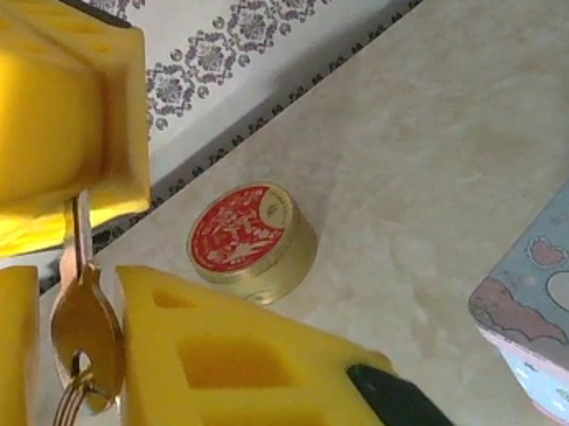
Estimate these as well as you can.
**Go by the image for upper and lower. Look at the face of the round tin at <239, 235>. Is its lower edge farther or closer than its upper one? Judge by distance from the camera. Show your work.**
Normal (right, down, forward): (-0.43, -0.65, -0.63)
Result: closer

